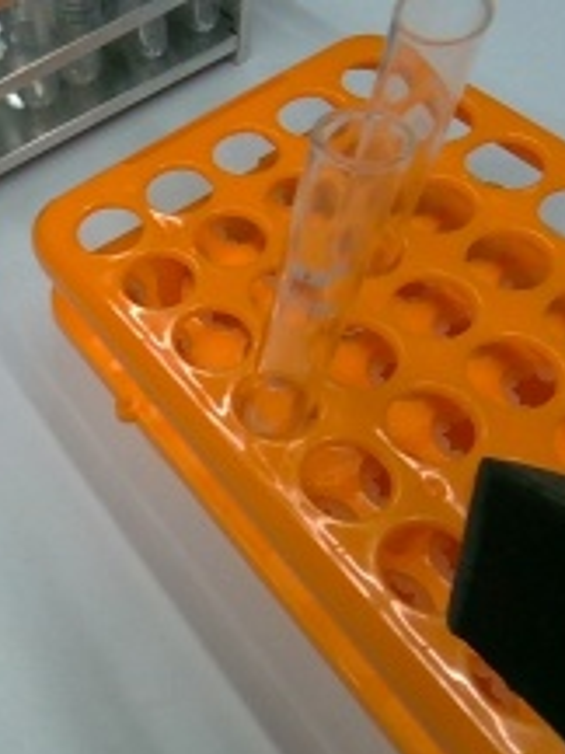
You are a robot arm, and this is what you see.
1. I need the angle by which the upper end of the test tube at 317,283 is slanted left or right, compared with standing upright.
right by 2°
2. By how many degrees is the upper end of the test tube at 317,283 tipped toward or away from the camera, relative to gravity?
away by 4°
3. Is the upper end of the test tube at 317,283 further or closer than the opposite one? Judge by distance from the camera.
closer
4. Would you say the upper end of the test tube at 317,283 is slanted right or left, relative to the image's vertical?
right
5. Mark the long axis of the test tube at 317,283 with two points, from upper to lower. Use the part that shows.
372,110 and 268,438
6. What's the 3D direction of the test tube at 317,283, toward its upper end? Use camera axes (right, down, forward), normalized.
[0.17, -0.59, -0.79]
